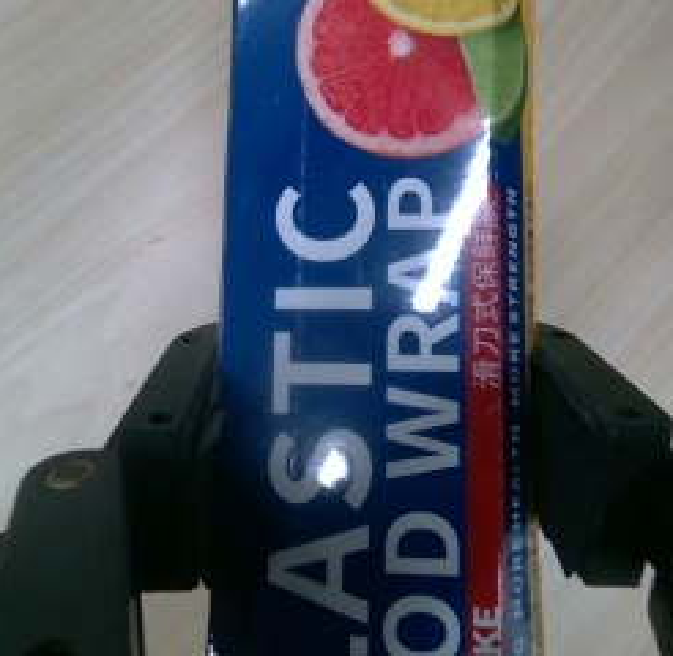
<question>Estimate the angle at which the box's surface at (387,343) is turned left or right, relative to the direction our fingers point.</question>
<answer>left by 5°</answer>
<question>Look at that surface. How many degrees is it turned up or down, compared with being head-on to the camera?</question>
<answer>up by 6°</answer>
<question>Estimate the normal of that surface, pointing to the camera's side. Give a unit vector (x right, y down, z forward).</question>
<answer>[-0.04, -0.13, -0.99]</answer>
